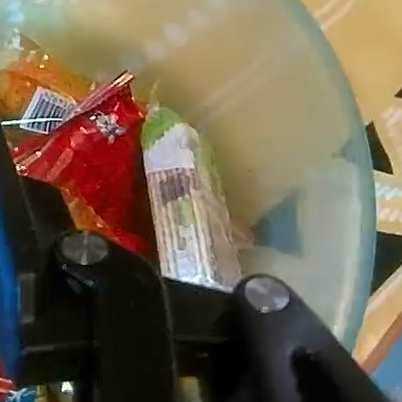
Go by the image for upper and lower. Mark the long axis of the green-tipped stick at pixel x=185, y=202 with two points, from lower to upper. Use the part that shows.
x=209, y=296 and x=158, y=108
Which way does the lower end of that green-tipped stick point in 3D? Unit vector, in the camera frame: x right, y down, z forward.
[0.27, 0.80, -0.53]
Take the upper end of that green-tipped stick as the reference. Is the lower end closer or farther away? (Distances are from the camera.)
Closer.
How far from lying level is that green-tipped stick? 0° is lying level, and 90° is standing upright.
17°.
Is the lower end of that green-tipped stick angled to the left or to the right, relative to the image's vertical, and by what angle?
15° to the right.
